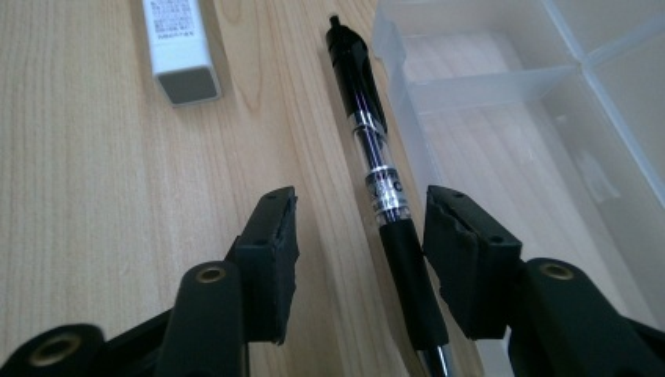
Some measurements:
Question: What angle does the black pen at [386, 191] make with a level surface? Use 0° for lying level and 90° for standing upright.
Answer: 1 degree

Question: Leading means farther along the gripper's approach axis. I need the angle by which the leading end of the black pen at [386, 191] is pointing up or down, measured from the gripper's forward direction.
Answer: Up by 52 degrees

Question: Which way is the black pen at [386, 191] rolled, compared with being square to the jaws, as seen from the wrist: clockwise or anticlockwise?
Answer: Anticlockwise

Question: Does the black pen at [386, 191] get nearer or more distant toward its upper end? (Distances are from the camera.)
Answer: More distant

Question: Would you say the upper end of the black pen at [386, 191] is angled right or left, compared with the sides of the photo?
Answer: Left

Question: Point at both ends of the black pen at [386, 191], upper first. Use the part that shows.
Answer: [335, 16] and [439, 376]

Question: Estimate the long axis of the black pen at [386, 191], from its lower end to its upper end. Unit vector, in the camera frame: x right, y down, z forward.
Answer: (-0.21, -0.92, 0.33)

